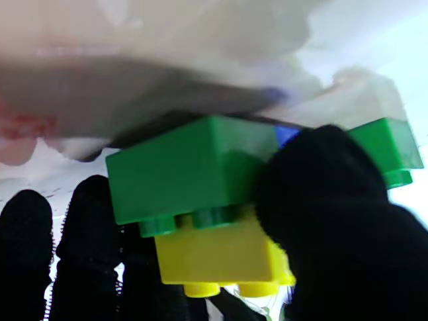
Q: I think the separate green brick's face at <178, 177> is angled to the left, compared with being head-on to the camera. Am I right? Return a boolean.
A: true
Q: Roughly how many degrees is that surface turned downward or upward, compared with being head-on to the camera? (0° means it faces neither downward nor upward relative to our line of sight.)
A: up by 4°
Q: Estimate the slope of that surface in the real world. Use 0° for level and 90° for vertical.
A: 89°
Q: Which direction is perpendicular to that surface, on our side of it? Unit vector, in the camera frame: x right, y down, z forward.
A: x=-0.38, y=-0.09, z=-0.92
